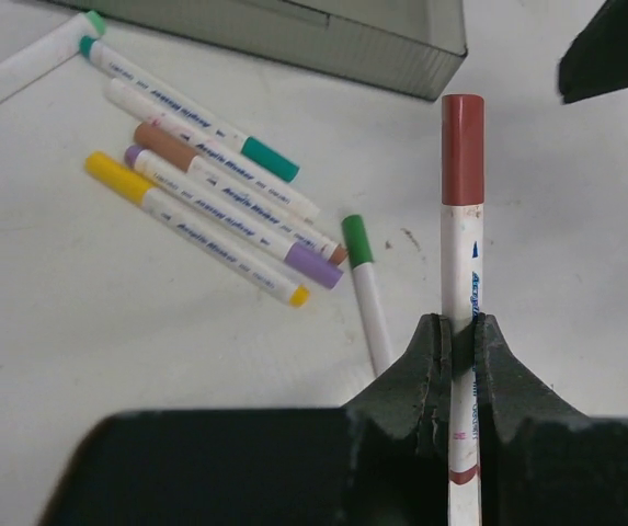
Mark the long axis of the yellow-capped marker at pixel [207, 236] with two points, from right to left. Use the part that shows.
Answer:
[305, 301] and [87, 157]
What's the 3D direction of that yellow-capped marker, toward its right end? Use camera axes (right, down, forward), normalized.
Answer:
x=0.81, y=0.58, z=-0.09
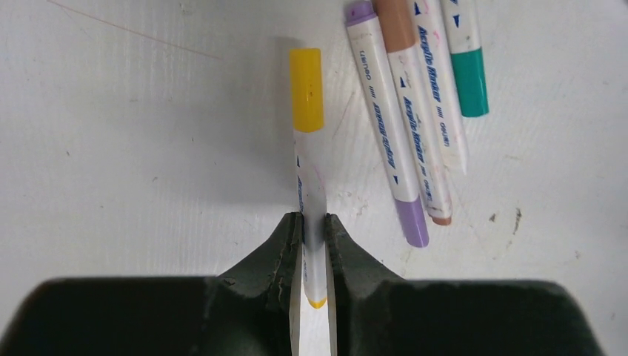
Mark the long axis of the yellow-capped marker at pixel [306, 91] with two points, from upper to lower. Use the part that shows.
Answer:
[303, 48] and [310, 132]
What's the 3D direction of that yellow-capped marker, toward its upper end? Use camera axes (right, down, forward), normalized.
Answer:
x=-0.08, y=-0.94, z=-0.34
